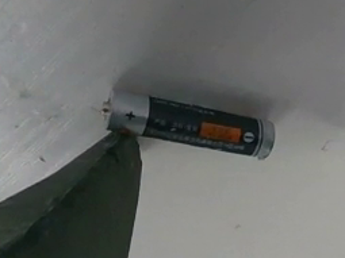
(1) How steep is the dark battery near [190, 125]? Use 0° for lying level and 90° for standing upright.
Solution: 2 degrees
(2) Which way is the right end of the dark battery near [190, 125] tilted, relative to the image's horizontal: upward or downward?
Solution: down
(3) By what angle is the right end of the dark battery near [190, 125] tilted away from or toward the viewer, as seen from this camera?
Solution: away by 13 degrees
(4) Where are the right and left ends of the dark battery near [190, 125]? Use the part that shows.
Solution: [273, 143] and [104, 107]
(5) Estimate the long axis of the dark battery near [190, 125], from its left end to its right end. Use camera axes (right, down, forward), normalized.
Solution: x=0.96, y=0.21, z=0.19
